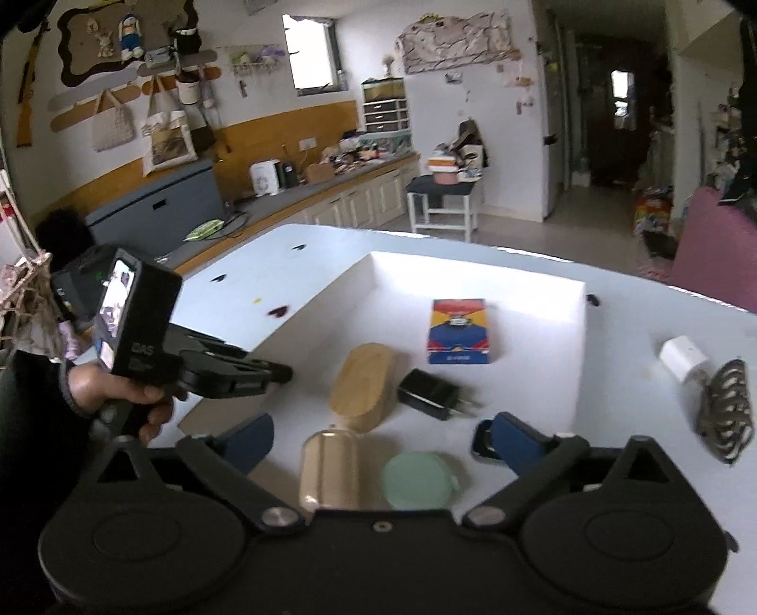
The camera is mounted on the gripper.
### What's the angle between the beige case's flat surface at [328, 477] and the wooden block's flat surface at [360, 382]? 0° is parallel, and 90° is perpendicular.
3 degrees.

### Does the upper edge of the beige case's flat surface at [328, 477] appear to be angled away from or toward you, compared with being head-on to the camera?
Away.

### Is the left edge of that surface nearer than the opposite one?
No.

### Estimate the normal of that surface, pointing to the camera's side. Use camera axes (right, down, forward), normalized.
(-0.12, -0.81, -0.57)

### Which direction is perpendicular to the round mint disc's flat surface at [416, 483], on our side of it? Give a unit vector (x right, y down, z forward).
(-0.09, -0.83, -0.55)

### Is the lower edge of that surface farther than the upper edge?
No.

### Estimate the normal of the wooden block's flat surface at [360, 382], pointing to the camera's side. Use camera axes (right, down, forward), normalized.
(-0.15, -0.83, -0.54)

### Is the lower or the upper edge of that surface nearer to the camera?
Lower.

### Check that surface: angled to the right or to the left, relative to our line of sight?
Left.

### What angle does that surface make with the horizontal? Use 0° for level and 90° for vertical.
1 degree.

